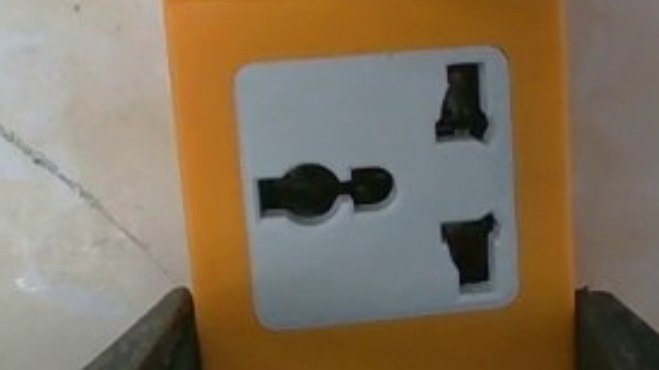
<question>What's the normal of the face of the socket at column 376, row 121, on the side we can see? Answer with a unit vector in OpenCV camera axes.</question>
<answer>[0.03, 0.19, -0.98]</answer>
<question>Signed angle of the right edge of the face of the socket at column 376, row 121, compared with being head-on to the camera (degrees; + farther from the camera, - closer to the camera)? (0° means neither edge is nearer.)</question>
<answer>4</answer>
